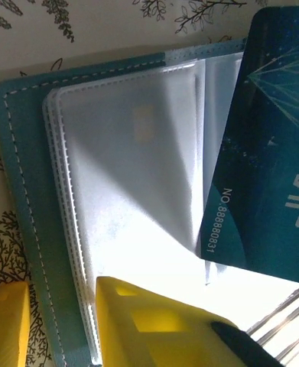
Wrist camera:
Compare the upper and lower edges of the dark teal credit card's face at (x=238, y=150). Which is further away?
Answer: The lower edge
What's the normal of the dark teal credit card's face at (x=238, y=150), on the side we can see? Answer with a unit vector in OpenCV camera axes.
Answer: [-0.33, 0.34, -0.88]
